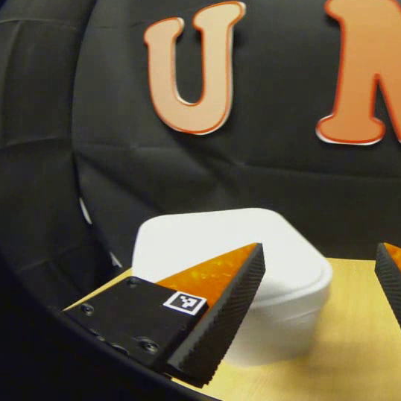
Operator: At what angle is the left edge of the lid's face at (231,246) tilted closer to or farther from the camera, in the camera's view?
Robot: 8° farther.
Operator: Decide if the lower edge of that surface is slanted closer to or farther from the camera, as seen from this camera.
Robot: Closer.
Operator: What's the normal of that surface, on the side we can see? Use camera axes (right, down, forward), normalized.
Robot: x=-0.09, y=-0.89, z=-0.44
